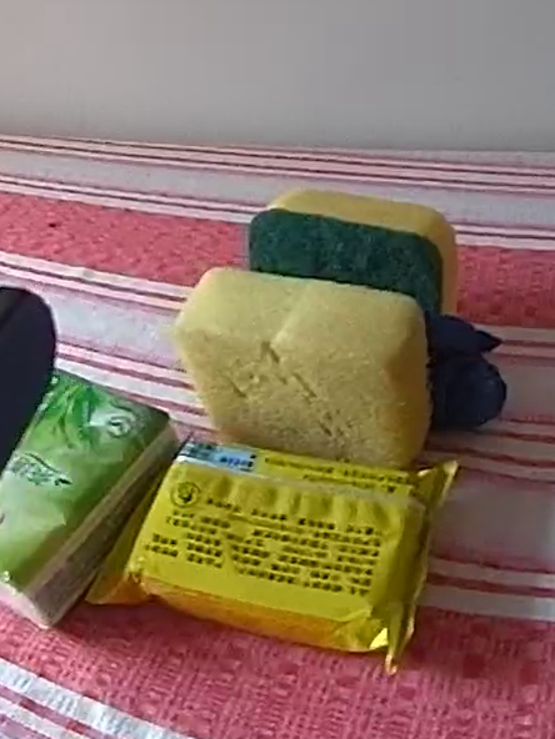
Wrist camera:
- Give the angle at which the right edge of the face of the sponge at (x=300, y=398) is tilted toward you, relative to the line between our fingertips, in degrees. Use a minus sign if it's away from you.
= 23
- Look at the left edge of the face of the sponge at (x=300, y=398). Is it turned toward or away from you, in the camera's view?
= Away from me.
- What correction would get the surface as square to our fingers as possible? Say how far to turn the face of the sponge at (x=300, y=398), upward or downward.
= Turn it 10 degrees upward.
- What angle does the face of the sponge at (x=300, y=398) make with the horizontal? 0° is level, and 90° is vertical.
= 87 degrees.
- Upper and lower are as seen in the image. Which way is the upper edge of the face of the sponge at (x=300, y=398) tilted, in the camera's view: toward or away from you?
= Toward me.
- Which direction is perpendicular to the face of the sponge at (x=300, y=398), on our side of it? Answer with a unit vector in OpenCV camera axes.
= (-0.47, 0.67, -0.58)
